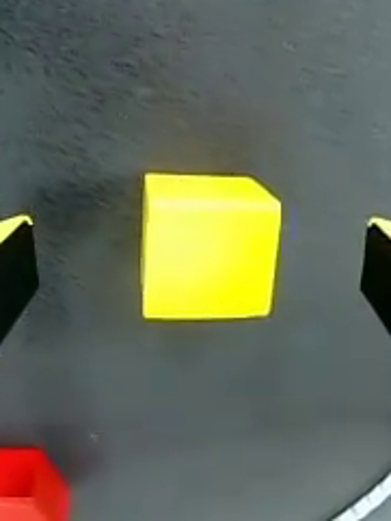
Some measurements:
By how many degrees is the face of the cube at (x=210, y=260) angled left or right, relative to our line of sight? 9° right
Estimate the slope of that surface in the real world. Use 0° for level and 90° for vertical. 4°
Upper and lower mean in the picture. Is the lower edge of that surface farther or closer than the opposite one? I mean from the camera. farther
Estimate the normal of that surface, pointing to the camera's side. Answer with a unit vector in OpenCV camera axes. [0.10, 0.43, -0.90]
